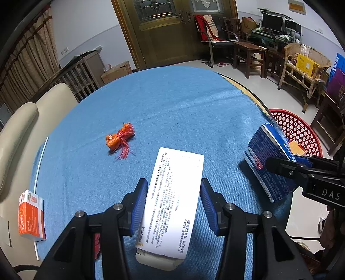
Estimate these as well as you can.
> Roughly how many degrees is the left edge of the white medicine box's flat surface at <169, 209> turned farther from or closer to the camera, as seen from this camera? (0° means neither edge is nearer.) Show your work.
Normal (right, down, forward): [-0.03, -0.61, -0.79]
Result: Farther by 3°
